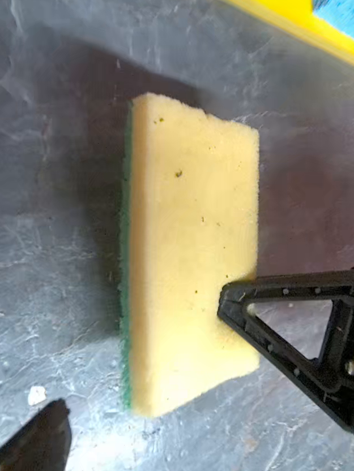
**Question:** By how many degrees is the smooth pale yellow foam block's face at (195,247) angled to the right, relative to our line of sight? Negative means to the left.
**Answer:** 43

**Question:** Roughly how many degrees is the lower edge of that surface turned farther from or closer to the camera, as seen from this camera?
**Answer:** Farther by 2°.

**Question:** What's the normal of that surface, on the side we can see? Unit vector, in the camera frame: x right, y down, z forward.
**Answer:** (0.65, 0.01, -0.76)

